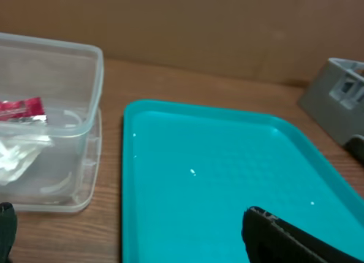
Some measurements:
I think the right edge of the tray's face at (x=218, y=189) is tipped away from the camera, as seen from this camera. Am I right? yes
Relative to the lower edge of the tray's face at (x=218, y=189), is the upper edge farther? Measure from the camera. yes
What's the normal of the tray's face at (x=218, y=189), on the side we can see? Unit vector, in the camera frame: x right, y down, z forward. x=0.27, y=-0.78, z=-0.57
